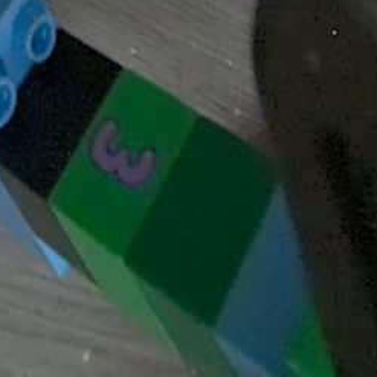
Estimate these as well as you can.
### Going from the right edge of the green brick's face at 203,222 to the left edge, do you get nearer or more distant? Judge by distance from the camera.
More distant.

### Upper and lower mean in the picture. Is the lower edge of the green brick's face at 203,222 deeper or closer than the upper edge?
Closer.

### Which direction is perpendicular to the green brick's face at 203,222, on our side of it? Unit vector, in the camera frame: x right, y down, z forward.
[-0.29, -0.42, -0.86]

